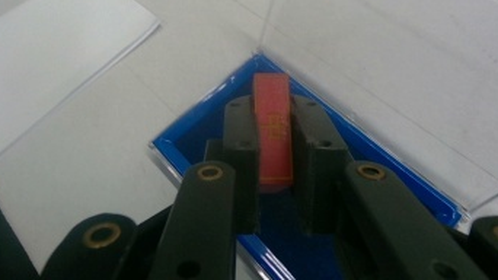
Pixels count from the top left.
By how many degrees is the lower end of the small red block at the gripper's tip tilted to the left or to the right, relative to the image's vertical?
3 degrees right
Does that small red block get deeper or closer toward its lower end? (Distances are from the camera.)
closer
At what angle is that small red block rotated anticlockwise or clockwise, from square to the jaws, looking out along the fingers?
1 degree anticlockwise
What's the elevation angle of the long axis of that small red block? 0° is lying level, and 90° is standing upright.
2 degrees
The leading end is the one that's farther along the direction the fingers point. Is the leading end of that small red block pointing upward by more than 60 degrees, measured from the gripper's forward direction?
no
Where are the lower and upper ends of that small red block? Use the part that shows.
column 277, row 191 and column 271, row 72
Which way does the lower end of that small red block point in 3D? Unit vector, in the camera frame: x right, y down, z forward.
(0.01, 0.95, -0.32)
